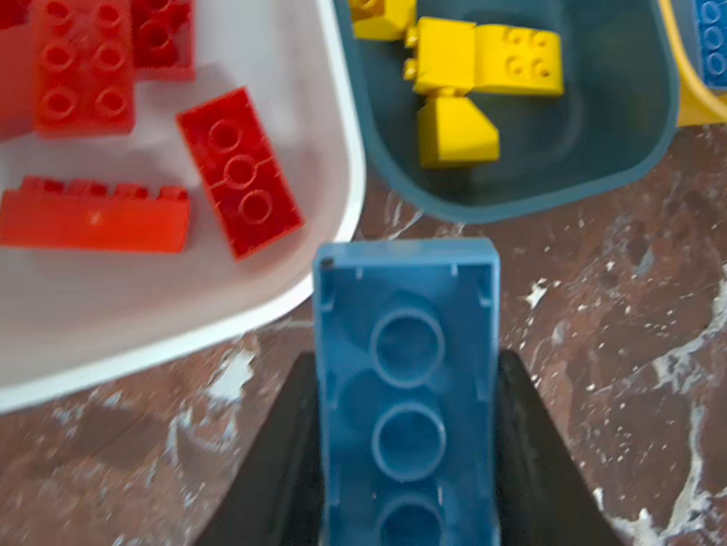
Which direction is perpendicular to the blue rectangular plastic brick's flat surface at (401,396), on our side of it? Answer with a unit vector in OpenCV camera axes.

x=-0.02, y=0.17, z=-0.98

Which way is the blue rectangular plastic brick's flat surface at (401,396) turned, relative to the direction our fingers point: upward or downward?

Up.

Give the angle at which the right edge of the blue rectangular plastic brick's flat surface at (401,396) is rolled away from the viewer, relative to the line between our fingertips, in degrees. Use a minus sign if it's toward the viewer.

3

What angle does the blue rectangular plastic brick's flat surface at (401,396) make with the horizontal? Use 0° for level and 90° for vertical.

14°.

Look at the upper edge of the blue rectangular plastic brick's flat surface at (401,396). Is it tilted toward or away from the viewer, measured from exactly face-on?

Toward.

